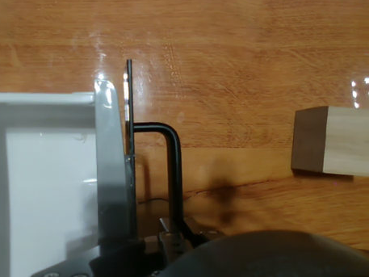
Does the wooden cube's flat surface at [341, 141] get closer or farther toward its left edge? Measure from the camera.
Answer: closer
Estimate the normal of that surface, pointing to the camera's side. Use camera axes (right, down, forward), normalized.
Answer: x=0.20, y=0.00, z=-0.98
